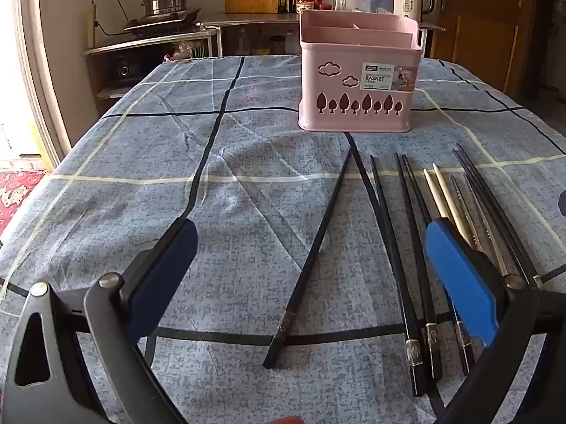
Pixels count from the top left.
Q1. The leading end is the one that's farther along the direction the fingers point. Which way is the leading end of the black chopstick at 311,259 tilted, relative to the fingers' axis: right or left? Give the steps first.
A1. Ends: upper 350,146; lower 266,368
Axis, lower to upper (right, down, forward): x=0.36, y=-0.67, z=0.65
Fingers: x=0.07, y=-0.50, z=0.86
Result: right

